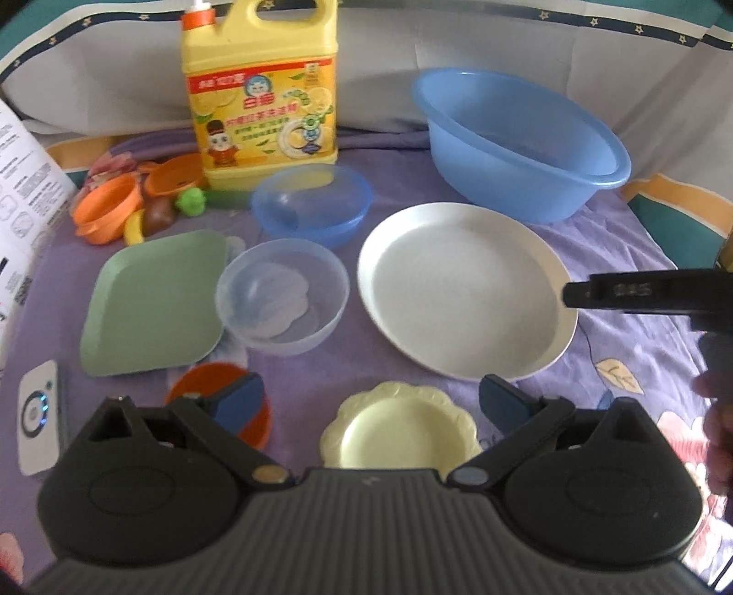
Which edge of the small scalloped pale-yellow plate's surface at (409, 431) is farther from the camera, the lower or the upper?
Upper.

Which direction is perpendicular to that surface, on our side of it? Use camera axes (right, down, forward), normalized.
x=0.00, y=-0.56, z=-0.83

